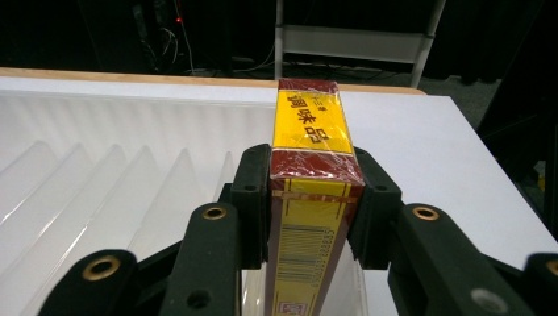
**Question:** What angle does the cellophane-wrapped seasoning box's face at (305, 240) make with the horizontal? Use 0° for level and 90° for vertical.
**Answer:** 84 degrees.

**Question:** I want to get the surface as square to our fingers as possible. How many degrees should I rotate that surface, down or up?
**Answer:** Turn it up by 17 degrees.

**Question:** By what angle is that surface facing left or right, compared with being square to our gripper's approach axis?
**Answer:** Left by 2 degrees.

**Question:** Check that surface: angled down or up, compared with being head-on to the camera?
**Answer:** Down.

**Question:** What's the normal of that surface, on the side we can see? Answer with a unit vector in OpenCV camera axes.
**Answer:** (-0.04, 0.57, -0.82)

